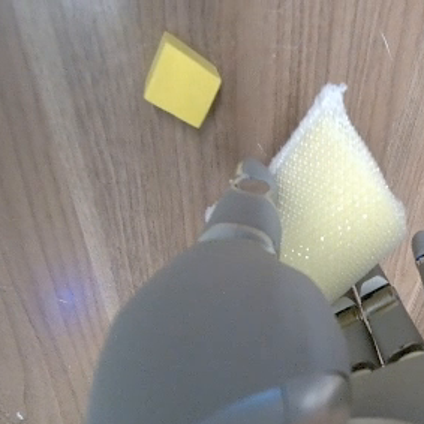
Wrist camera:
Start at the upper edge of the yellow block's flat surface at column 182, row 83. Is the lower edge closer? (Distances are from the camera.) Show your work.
Normal (right, down, forward): x=0.02, y=0.49, z=-0.87
Result: nope
